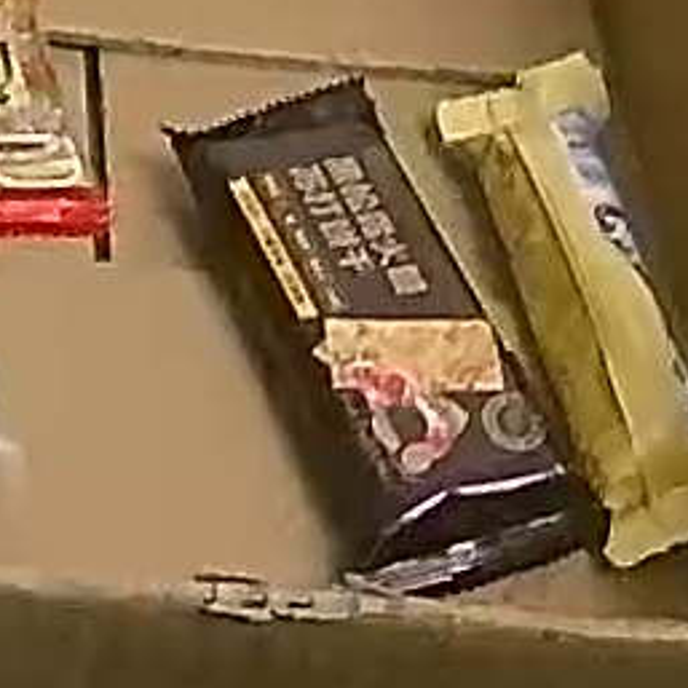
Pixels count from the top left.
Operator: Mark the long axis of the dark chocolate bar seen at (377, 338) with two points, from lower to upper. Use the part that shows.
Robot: (494, 594) and (250, 86)
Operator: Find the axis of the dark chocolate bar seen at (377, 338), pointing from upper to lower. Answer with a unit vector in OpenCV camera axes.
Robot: x=0.38, y=0.78, z=-0.49
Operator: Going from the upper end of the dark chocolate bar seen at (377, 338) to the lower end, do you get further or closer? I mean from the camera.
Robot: closer
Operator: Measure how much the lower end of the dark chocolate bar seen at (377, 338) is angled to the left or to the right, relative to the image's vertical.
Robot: to the right by 26°
